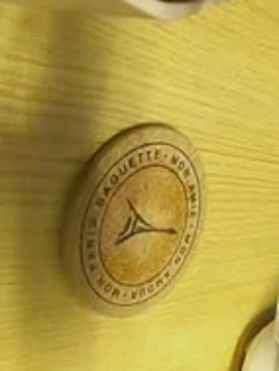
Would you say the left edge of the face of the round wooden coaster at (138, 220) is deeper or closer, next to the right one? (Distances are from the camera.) closer
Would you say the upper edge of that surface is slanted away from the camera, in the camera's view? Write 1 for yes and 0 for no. 0
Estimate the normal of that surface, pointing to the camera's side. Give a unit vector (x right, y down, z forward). x=0.69, y=0.08, z=-0.72
